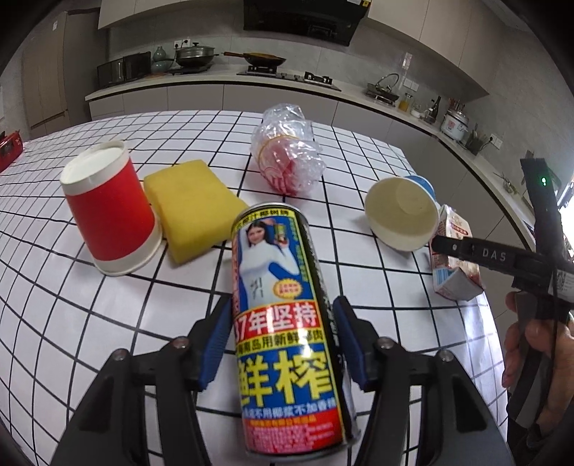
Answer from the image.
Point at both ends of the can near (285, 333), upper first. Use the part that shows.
(265, 203) and (307, 459)
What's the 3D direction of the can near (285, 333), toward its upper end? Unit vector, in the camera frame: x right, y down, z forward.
[-0.16, -0.76, 0.63]
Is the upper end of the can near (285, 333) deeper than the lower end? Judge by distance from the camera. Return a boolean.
true
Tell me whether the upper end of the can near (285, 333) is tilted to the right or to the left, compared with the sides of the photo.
to the left
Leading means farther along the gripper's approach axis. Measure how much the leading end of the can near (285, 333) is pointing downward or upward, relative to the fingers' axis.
38 degrees upward
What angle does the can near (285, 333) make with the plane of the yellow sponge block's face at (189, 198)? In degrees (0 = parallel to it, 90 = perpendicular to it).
1 degree
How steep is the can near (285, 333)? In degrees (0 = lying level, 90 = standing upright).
1 degree
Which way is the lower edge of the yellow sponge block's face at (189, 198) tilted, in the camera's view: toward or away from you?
toward me
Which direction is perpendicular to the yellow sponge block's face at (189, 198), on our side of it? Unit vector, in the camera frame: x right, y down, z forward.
[0.22, -0.67, -0.71]
